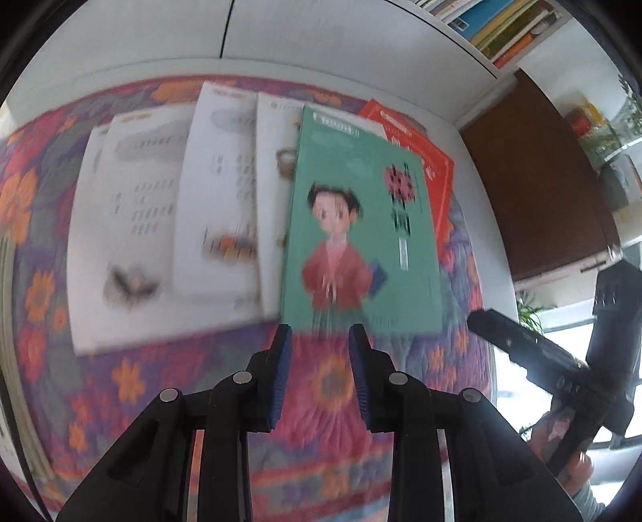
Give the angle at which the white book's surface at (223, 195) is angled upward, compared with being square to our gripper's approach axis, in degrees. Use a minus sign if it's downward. 31
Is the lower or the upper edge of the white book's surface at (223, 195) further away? The upper edge.
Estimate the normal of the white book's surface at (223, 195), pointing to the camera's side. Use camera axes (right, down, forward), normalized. x=0.42, y=-0.26, z=-0.87
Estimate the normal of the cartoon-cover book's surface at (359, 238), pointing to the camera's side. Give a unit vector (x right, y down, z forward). x=0.42, y=-0.24, z=-0.88
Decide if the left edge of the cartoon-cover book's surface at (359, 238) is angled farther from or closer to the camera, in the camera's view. Closer to the camera.
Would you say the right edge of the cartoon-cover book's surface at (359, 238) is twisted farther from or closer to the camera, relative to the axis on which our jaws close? Farther from the camera.
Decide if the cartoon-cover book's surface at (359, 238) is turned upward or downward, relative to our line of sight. Upward.
